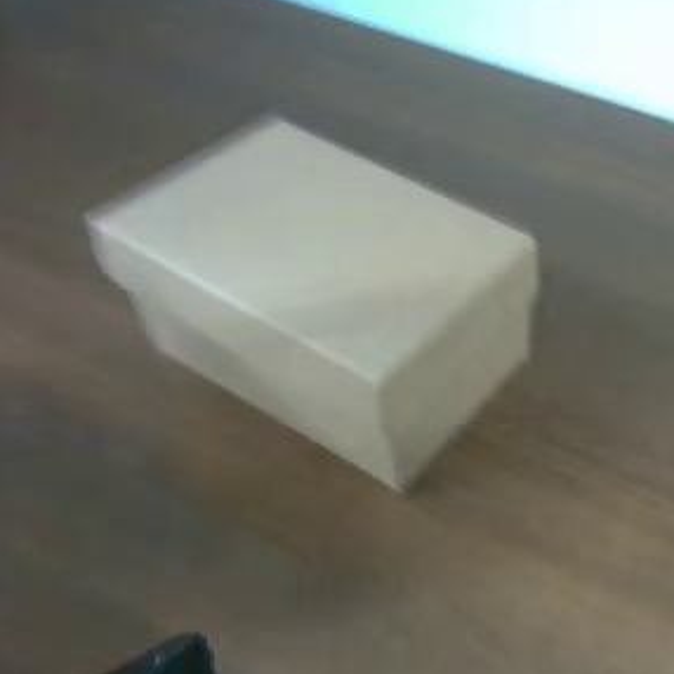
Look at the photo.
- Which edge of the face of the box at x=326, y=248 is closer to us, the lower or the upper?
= Lower.
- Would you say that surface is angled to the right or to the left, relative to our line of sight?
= Left.
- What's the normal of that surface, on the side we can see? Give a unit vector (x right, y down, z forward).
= (-0.12, -0.70, -0.70)
